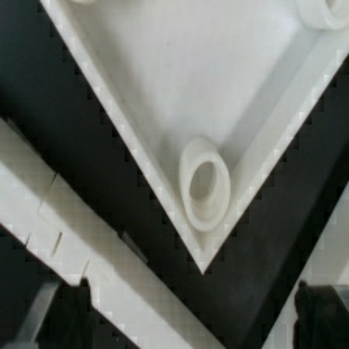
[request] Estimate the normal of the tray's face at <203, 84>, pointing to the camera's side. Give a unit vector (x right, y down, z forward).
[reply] (0.14, 0.31, -0.94)
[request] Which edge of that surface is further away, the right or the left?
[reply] right
